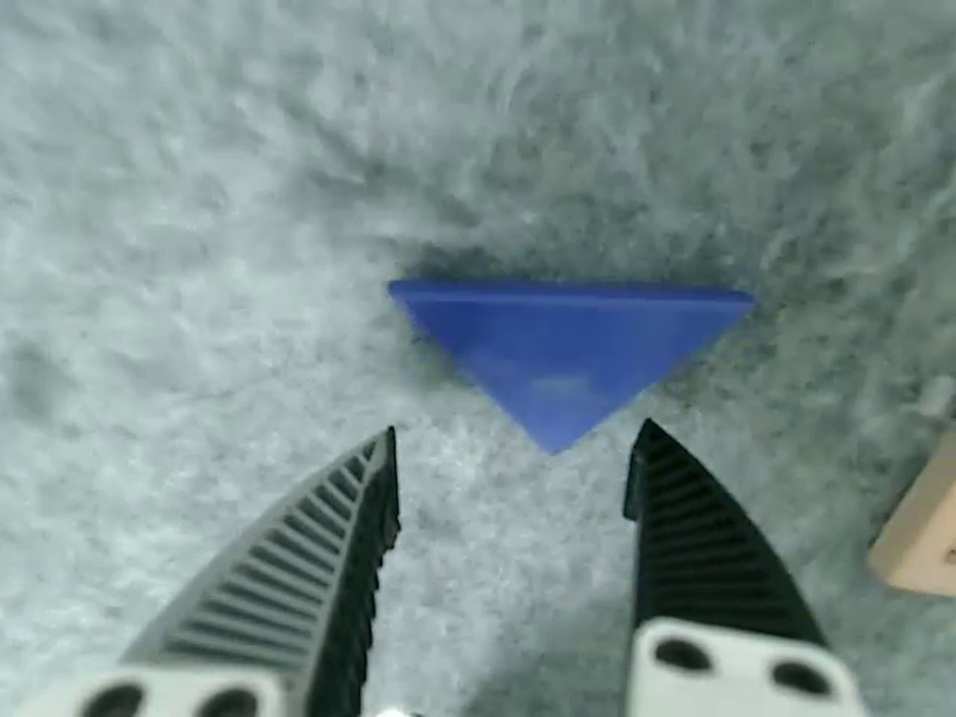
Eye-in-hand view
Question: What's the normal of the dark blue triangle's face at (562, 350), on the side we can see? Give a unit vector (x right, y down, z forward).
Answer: x=0.01, y=0.48, z=-0.88

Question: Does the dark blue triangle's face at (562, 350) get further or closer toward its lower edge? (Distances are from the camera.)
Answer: Further.

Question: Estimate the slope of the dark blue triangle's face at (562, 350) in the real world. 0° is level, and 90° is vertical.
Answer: 4 deg.

